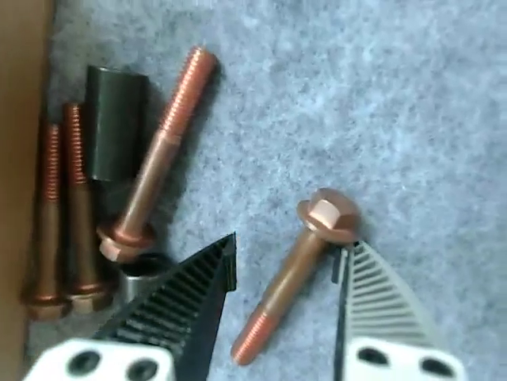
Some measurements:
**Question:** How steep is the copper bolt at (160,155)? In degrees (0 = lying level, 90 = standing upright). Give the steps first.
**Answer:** Ends: upper (203,48); lower (117,262)
Axis, lower to upper (right, down, forward): (0.42, -0.87, -0.25)
Up: (-0.16, 0.29, -0.94)
Result: 5 degrees

